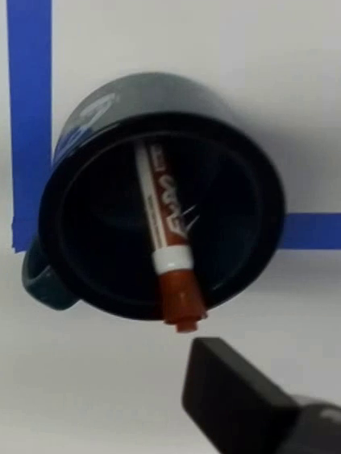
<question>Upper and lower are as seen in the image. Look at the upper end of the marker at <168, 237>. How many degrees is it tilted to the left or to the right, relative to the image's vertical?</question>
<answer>12° to the left</answer>
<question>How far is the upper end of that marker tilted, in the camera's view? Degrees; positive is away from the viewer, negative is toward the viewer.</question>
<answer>18</answer>
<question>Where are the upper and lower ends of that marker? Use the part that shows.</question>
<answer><148, 142> and <189, 332></answer>
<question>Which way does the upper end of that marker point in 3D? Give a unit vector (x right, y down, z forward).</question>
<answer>[-0.20, -0.93, 0.32]</answer>
